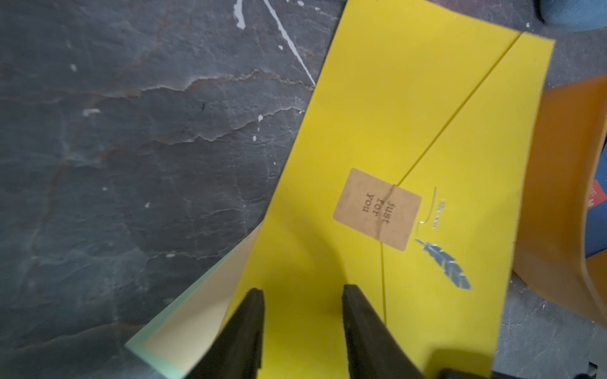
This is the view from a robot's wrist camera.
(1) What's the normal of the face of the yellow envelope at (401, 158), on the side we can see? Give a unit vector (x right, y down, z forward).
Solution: [0.05, -0.07, -1.00]
